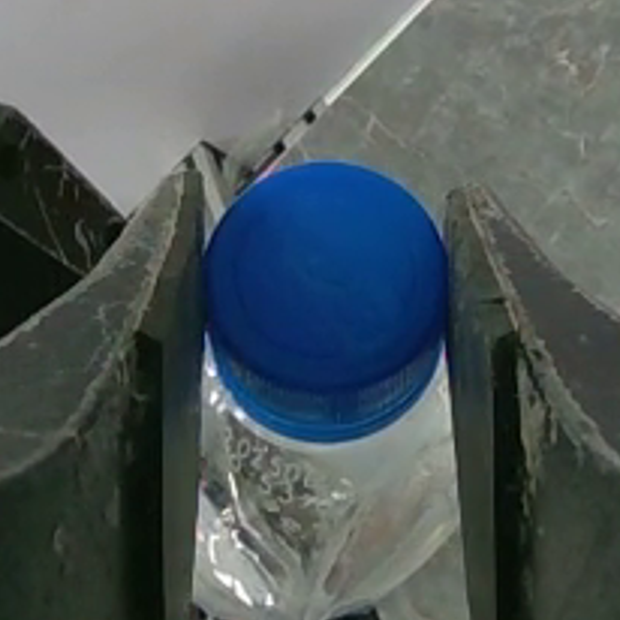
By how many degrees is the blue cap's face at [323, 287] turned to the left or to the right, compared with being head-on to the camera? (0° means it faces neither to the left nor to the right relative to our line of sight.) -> 0°
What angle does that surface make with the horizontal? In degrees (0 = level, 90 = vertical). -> 45°
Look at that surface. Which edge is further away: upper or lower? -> Upper
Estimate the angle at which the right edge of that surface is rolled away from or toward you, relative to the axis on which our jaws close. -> Away by 1°
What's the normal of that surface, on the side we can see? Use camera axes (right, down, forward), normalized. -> [0.00, -0.30, -0.95]
